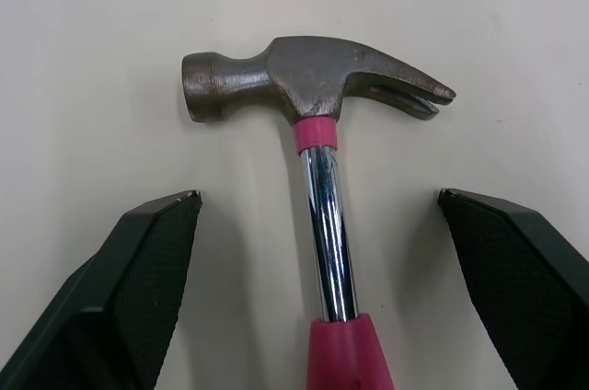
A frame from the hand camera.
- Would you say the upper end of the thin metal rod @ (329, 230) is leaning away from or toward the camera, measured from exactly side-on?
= away
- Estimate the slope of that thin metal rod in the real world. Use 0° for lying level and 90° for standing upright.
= 7°
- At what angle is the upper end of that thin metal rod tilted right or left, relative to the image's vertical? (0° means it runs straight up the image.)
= 8° left
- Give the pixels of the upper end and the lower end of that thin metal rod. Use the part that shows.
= (317, 146) and (342, 321)
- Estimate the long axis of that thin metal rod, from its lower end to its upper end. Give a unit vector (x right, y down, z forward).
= [-0.11, -0.95, 0.31]
